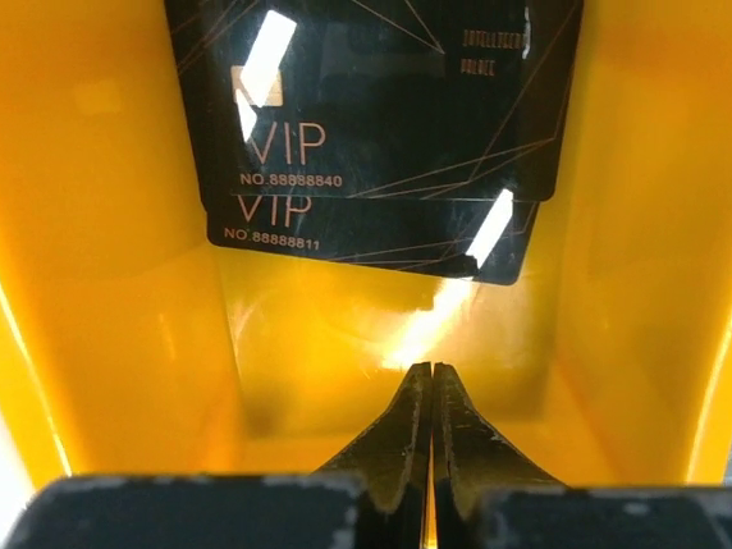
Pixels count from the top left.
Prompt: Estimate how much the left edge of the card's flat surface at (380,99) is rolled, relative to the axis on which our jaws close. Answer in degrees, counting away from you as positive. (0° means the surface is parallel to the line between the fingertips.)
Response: -6

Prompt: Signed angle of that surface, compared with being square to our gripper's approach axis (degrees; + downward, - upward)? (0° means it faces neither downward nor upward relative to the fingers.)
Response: -22

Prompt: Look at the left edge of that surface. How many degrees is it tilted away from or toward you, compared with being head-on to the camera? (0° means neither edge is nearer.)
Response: 1° toward me

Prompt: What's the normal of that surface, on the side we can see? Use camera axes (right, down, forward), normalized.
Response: x=0.00, y=0.41, z=-0.91

